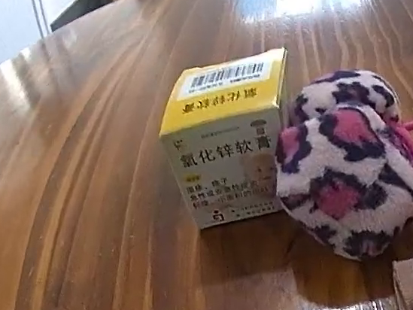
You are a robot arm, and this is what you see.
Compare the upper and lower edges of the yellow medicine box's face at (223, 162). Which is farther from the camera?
the lower edge
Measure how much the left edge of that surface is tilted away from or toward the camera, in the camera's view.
away from the camera by 8°
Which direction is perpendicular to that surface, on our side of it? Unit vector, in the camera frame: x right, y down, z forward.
x=-0.14, y=0.61, z=-0.78
